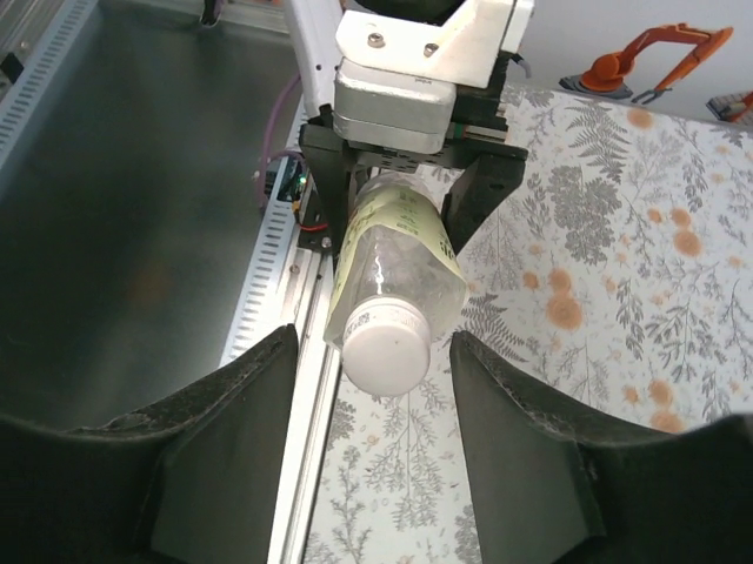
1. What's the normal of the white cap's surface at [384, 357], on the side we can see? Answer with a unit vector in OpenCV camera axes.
[0.04, 0.39, -0.92]
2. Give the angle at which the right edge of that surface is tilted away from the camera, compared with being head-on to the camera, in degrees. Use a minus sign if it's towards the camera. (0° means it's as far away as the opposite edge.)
4
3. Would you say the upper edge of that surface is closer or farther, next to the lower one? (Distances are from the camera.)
closer
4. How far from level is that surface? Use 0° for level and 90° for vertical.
45°
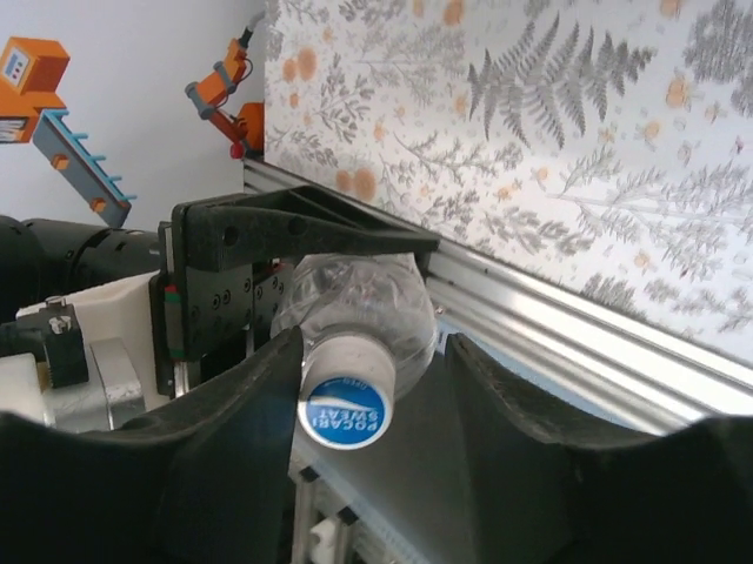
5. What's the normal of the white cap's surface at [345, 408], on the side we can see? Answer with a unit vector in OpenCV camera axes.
[-0.06, 0.25, -0.97]
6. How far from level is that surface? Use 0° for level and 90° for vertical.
43°
